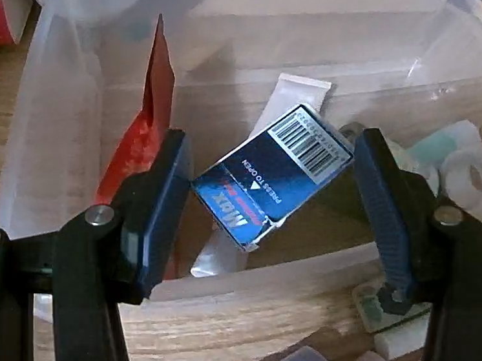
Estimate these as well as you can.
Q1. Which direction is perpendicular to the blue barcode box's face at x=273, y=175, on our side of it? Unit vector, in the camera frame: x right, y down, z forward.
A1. x=0.00, y=-0.30, z=-0.96

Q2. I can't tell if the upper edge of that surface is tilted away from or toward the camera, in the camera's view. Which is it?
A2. away

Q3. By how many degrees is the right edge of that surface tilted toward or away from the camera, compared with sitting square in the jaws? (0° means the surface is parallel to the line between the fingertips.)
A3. 4 degrees away

